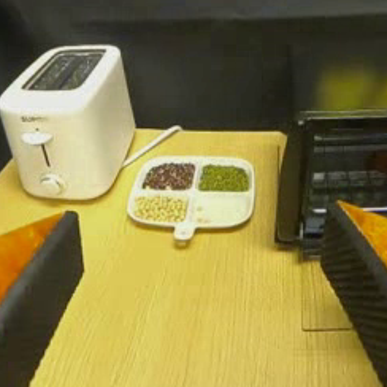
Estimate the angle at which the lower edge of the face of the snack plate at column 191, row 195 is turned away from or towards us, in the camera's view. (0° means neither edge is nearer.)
46° towards us
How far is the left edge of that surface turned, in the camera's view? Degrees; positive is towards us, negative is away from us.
-4
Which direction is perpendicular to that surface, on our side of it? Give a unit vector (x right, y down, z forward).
[-0.05, -0.72, -0.69]
